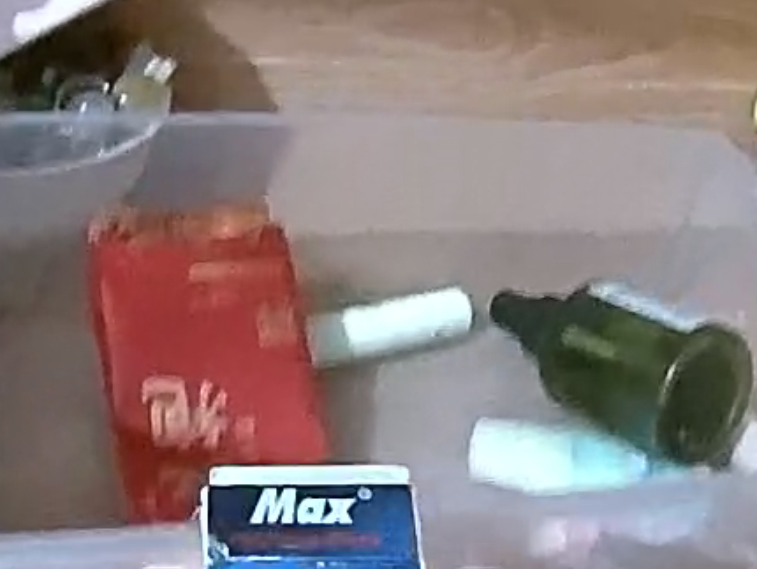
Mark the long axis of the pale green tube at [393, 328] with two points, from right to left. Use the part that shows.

[478, 310] and [308, 345]

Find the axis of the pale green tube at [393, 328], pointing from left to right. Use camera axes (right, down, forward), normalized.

[0.86, -0.16, 0.49]

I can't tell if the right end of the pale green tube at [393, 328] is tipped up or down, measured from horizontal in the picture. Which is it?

up

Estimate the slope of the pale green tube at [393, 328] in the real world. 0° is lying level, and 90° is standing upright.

1°

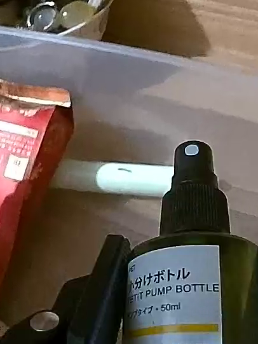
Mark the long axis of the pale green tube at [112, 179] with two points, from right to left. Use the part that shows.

[172, 184] and [52, 173]

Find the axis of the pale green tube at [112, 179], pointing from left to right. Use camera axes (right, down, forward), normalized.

[0.97, 0.09, -0.21]

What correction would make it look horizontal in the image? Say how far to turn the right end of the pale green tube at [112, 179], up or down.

turn it up by 6°

